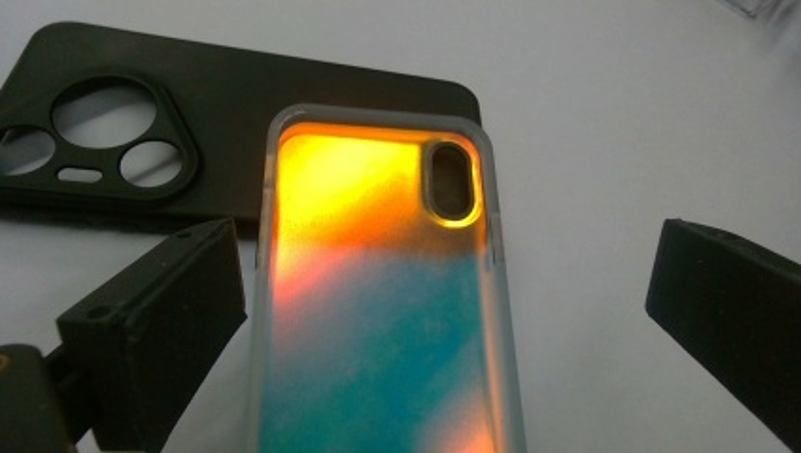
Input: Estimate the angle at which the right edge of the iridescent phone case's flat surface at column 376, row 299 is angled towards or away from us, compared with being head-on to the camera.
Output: Away from us by 9 degrees
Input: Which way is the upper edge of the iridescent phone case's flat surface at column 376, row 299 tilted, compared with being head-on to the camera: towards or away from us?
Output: Away from us
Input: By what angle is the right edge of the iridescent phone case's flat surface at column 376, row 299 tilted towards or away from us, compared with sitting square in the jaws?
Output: Away from us by 12 degrees
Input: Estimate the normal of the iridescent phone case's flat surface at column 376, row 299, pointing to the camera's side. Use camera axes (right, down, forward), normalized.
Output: (0.21, -0.35, -0.91)
